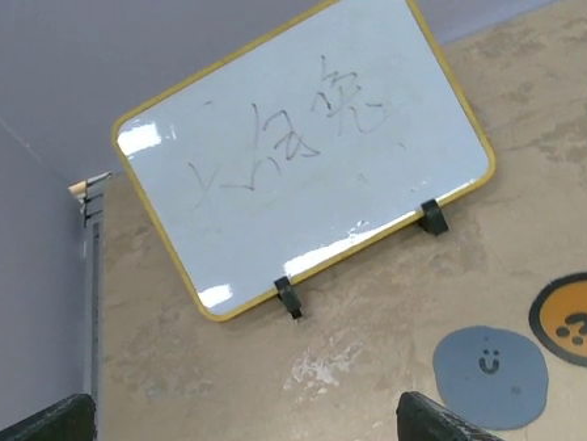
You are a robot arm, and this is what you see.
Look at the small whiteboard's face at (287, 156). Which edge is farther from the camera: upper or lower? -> upper
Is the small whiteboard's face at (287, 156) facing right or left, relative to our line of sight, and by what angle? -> left by 3°
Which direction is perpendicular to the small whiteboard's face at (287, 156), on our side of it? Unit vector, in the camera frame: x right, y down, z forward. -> (-0.03, -0.17, -0.98)
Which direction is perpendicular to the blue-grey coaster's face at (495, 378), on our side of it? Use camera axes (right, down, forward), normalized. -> (-0.28, -0.60, -0.75)
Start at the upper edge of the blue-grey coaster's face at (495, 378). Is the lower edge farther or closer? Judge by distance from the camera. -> closer
